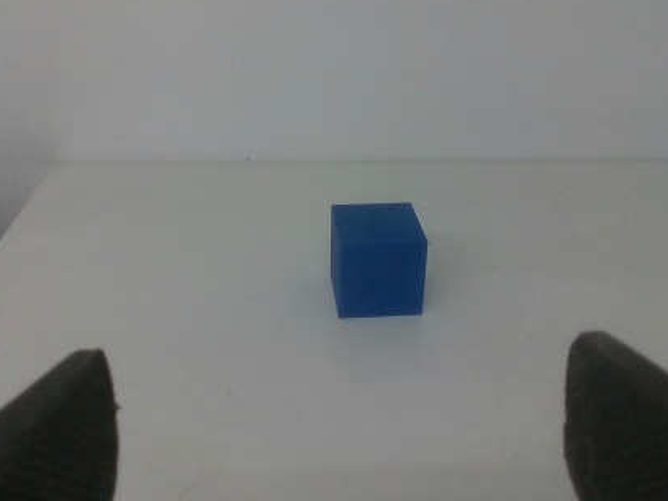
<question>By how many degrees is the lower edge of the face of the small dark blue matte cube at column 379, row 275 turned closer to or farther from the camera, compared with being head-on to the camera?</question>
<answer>39 degrees farther from the camera.</answer>
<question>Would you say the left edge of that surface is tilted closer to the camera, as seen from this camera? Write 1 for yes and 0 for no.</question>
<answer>1</answer>
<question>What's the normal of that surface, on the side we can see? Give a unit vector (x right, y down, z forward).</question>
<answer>(0.09, 0.59, -0.80)</answer>
